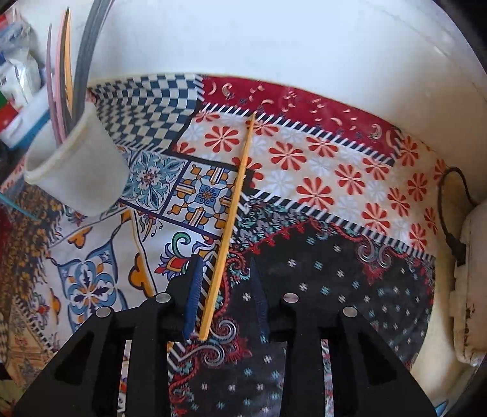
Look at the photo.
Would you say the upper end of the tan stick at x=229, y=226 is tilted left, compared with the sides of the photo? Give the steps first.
Ends: upper x=254, y=112; lower x=202, y=340
Result: no
